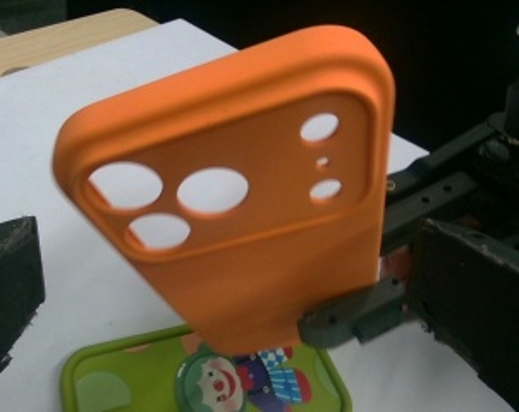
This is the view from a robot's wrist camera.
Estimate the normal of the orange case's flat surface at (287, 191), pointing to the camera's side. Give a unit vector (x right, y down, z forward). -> [0.20, 0.75, -0.63]
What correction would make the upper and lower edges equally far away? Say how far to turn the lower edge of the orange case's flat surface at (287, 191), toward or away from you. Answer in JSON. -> {"turn": "toward", "degrees": 49}
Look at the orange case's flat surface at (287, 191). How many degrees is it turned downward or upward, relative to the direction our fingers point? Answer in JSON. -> {"direction": "down", "degrees": 31}
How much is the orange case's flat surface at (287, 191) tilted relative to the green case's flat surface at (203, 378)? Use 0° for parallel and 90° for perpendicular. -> 89 degrees
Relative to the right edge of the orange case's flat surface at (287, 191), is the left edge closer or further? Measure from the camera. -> closer
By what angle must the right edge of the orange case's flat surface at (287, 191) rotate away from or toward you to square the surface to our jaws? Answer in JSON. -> {"turn": "toward", "degrees": 5}
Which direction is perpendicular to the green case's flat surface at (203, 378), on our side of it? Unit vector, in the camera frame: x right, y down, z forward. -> [0.36, -0.65, -0.68]
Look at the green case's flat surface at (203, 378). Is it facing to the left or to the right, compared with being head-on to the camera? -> right
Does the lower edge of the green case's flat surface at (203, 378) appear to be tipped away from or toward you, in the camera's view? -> toward
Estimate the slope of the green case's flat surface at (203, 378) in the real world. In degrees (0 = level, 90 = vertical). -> 1 degree
